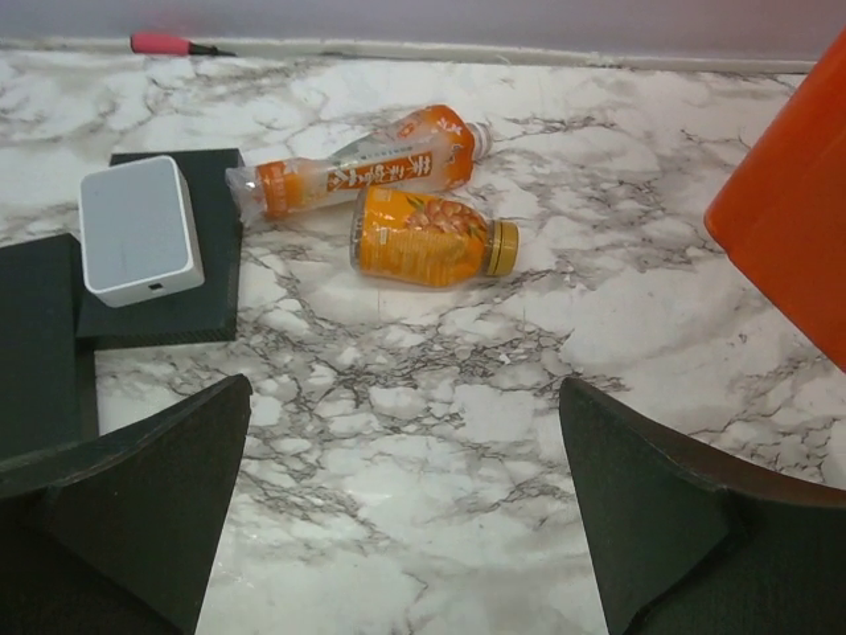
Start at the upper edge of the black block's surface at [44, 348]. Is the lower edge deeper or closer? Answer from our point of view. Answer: Closer
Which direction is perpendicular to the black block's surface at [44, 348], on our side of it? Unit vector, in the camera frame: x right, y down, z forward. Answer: x=0.04, y=-0.40, z=-0.92
